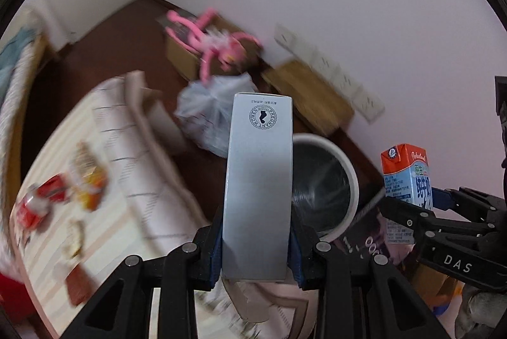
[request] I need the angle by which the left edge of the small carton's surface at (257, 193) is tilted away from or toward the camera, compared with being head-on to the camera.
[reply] away by 1 degree
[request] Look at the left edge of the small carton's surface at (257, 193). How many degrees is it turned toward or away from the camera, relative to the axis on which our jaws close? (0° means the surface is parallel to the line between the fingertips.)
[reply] away by 2 degrees
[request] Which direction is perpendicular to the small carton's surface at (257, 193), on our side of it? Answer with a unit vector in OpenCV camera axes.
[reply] x=-0.03, y=-0.14, z=-0.99
